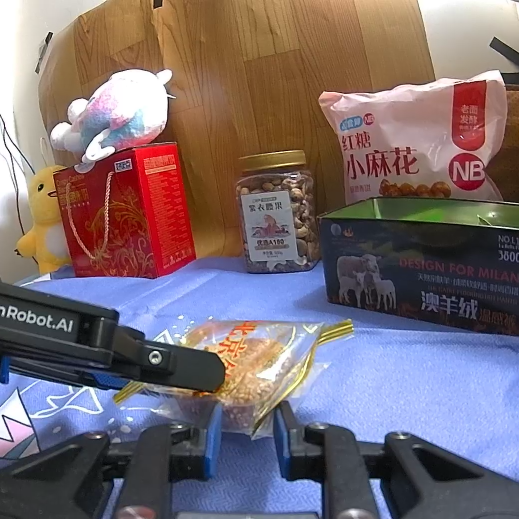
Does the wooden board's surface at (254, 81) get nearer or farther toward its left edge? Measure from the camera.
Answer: farther
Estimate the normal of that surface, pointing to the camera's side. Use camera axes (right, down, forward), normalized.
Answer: x=-0.40, y=0.31, z=-0.86
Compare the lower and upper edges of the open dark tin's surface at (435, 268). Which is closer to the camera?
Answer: the upper edge
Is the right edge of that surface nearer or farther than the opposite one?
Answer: nearer
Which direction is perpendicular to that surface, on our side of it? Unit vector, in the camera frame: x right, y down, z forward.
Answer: x=-0.68, y=0.29, z=-0.67
